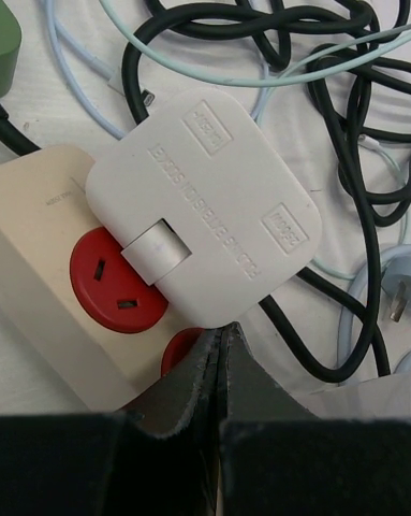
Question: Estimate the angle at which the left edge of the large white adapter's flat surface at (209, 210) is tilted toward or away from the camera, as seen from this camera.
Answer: 5 deg away

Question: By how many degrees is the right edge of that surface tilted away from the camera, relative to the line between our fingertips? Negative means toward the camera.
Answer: -1

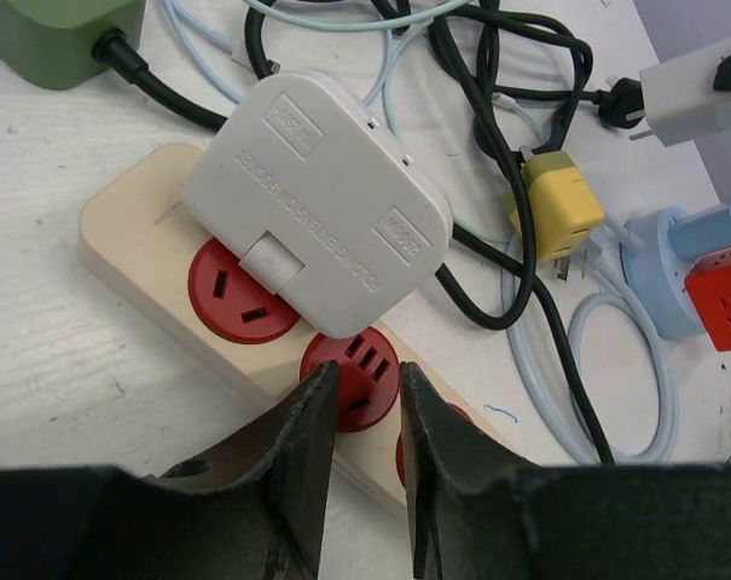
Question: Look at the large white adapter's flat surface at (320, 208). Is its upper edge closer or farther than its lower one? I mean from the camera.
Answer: closer

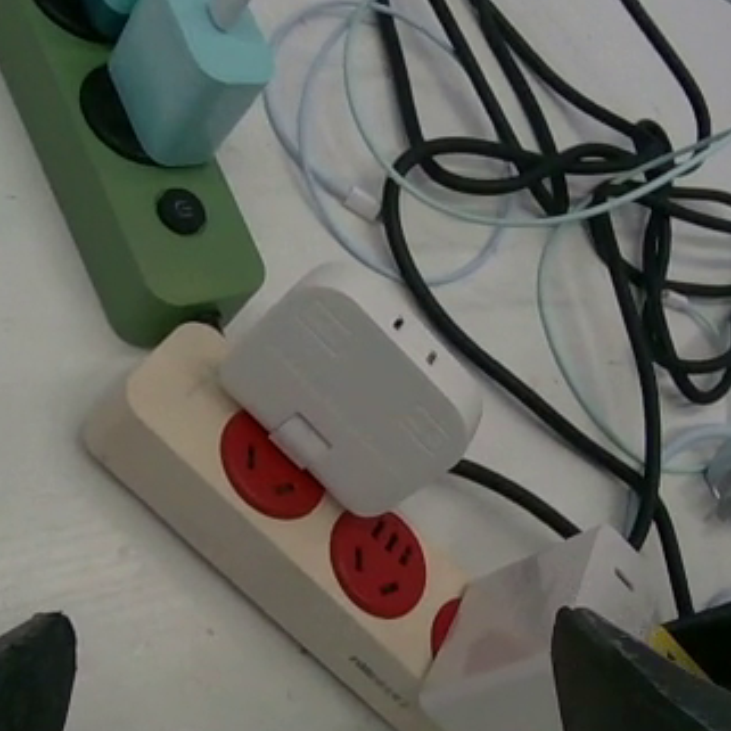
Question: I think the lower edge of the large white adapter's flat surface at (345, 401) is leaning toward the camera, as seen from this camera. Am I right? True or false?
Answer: false

